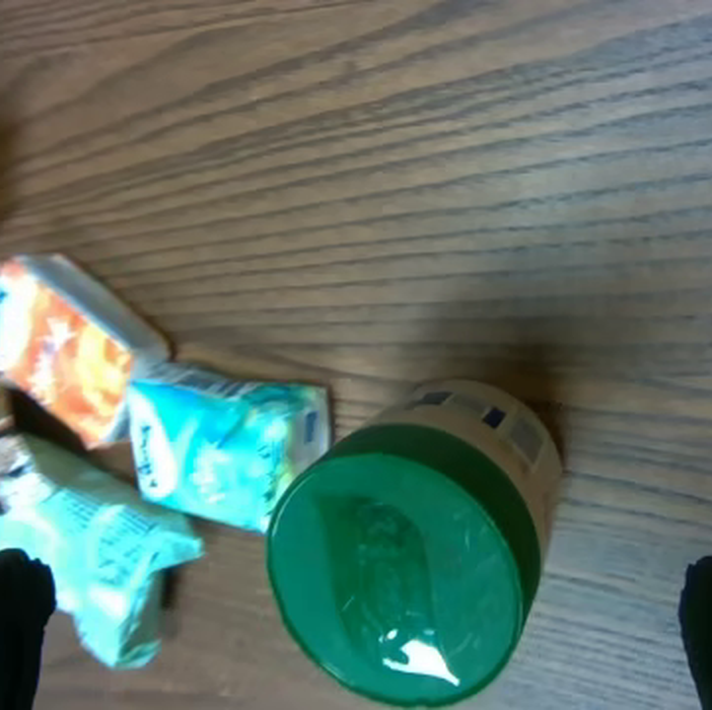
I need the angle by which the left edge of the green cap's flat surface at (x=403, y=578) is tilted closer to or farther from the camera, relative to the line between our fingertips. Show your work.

Normal (right, down, forward): [-0.40, 0.17, -0.90]
Line between the fingertips: [1.00, 0.01, -0.04]
Result: 21 degrees farther from the camera

